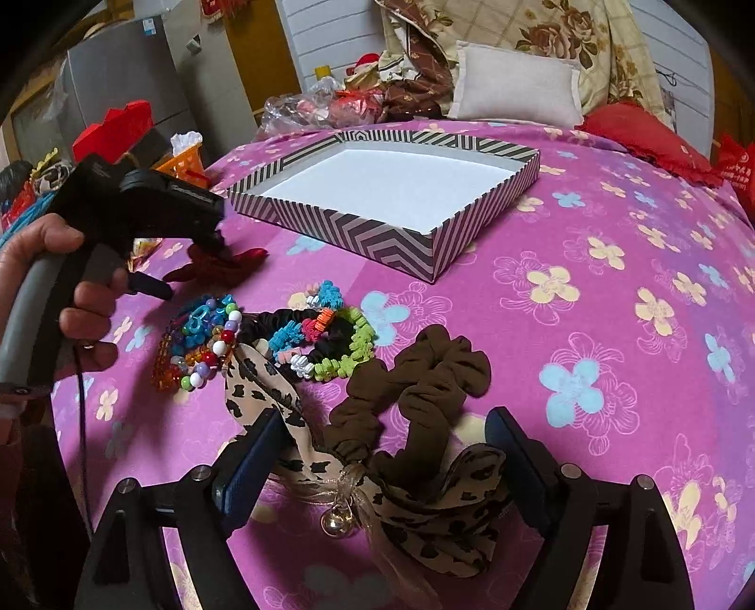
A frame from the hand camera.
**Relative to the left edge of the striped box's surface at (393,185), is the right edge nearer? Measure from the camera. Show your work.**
Normal (right, down, forward): (-0.20, -0.67, -0.71)
Result: Yep

